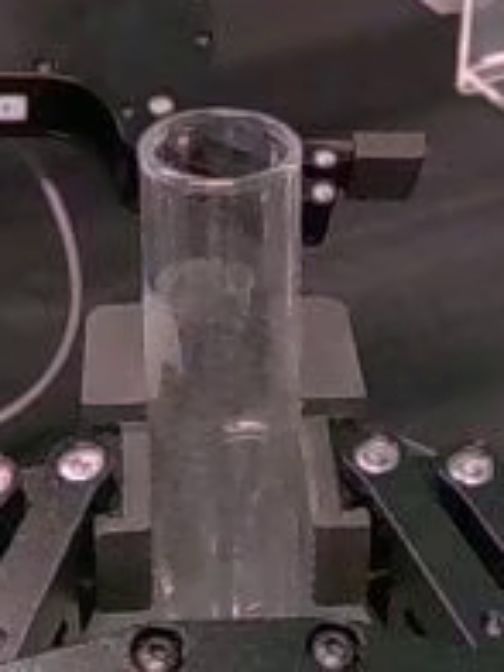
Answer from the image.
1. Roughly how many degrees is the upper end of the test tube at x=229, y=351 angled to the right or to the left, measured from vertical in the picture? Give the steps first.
Ends: upper x=229, y=111; lower x=229, y=618
Result: 0°
